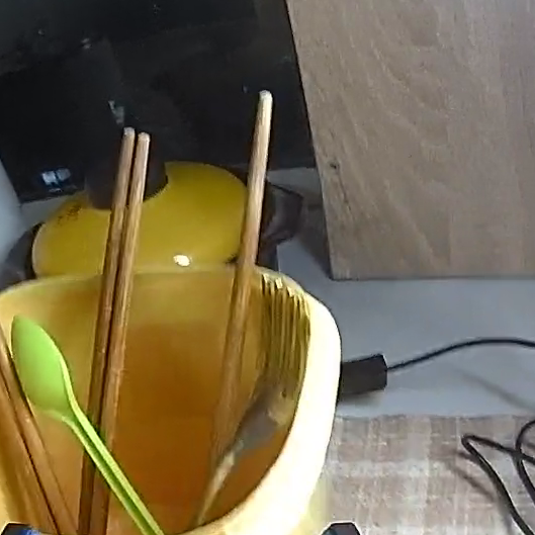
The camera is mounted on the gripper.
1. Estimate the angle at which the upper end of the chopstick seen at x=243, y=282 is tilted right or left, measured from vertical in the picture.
8° right.
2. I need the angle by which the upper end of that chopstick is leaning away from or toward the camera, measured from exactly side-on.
16° toward the camera.
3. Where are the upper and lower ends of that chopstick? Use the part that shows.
x=267, y=90 and x=215, y=474
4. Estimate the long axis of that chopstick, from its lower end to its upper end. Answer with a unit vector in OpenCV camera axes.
[0.14, -0.96, -0.22]
